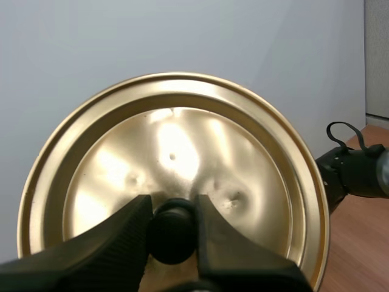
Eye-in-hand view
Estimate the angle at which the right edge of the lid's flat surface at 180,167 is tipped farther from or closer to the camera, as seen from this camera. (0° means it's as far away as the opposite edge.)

3 degrees closer to the camera

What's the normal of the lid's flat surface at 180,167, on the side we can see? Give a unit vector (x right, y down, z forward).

[0.00, -0.11, -0.99]

